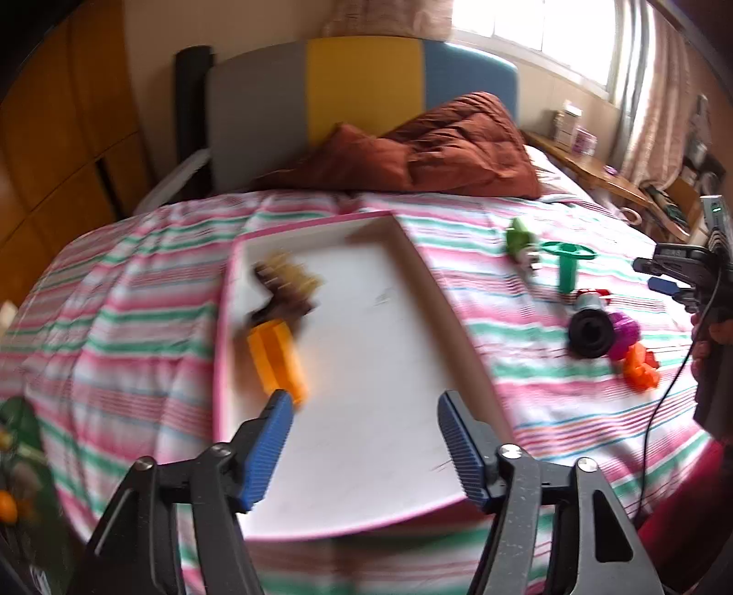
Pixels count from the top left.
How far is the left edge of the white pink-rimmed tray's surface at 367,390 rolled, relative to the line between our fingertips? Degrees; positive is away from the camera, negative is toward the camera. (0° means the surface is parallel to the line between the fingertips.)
1
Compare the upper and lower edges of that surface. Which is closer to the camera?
Lower.
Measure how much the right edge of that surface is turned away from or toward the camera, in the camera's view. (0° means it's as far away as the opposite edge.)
0 degrees.
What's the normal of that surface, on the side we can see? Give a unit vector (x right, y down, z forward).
[0.00, -0.68, -0.73]
